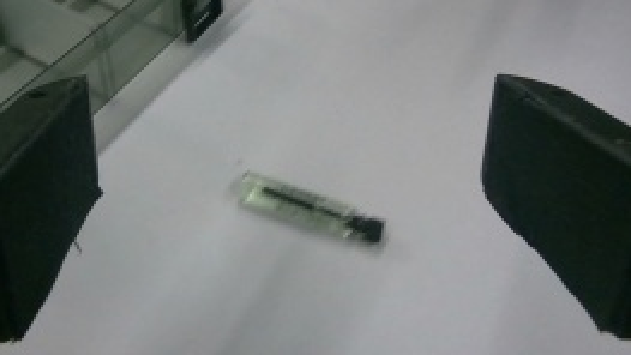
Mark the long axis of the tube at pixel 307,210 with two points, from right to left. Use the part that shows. 384,235 and 234,185
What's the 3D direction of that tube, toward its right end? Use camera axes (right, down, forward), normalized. [0.95, 0.29, -0.09]
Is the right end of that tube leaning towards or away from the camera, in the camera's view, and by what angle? towards by 5°
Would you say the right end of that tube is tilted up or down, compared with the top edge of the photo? down
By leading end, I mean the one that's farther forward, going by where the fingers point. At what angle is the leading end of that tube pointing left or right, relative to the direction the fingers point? left by 71°
